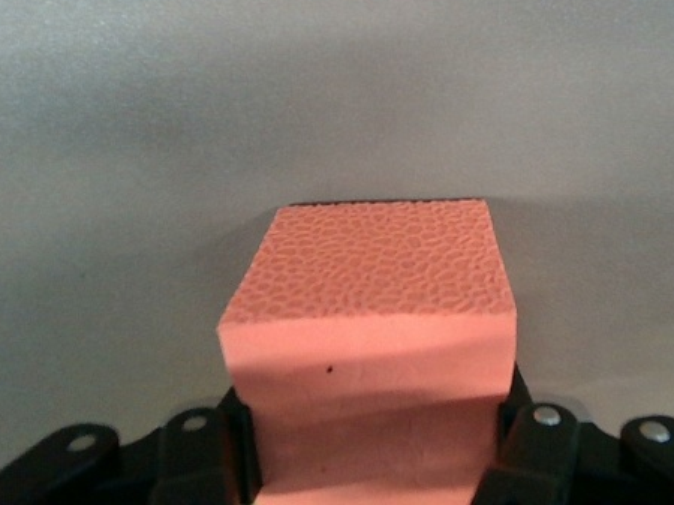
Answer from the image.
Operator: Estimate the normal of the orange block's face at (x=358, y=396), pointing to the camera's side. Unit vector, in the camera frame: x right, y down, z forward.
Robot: [-0.12, 0.48, -0.87]
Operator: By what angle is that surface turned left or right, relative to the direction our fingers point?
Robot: 0°.
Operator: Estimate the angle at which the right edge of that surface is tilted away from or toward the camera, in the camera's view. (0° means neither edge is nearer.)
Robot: Toward by 6°.
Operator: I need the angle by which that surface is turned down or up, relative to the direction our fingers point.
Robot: Down by 12°.
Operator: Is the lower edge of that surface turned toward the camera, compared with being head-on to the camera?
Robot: No.
